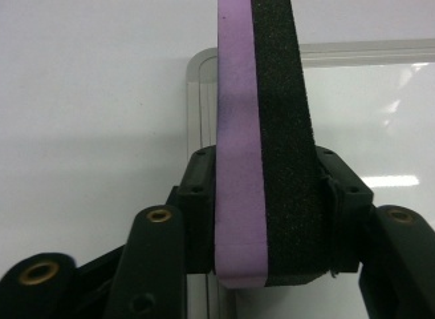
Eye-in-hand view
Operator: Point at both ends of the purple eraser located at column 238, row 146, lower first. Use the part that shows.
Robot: column 241, row 287 and column 236, row 0
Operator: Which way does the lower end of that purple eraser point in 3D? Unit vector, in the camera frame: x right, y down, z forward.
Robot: [-0.01, 0.94, -0.33]
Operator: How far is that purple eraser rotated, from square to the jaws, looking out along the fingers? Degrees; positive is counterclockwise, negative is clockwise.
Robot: 1
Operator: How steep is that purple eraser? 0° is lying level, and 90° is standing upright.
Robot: 7 deg.
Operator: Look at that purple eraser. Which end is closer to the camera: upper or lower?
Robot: Lower.
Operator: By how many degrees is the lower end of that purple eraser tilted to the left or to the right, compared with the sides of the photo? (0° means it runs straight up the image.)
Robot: Right by 1 deg.
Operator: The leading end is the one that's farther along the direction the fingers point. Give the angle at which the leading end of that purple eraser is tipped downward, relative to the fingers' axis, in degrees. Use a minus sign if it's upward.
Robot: -53
